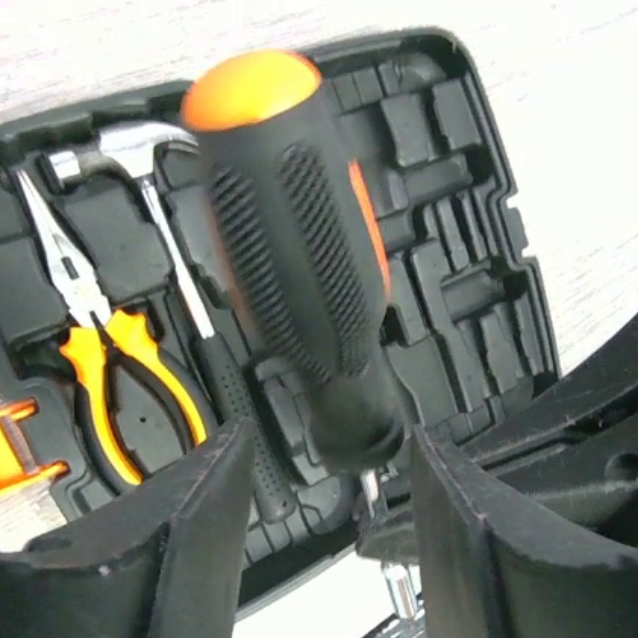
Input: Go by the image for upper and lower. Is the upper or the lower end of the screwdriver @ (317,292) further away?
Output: the lower end
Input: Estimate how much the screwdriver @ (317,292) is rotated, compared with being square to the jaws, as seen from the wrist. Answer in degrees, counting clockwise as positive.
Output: -12
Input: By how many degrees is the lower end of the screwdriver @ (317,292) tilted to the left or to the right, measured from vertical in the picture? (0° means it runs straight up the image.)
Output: 16 degrees to the right
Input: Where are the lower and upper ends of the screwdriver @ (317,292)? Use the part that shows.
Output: (380,512) and (249,53)
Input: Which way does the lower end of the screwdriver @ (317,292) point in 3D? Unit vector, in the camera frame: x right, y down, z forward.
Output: (0.22, 0.75, 0.62)
